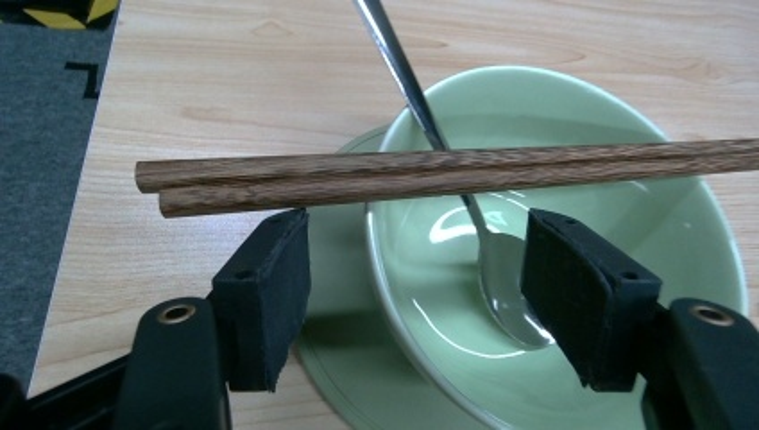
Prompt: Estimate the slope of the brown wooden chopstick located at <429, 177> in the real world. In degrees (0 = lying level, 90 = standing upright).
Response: 2°

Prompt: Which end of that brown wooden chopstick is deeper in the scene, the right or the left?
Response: Right

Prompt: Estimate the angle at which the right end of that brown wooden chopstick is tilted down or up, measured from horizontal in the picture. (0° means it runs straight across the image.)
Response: Up by 5°

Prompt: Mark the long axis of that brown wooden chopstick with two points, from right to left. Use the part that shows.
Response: <758, 149> and <159, 200>

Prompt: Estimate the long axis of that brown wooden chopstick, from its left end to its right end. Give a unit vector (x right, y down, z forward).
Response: [0.97, -0.10, 0.21]

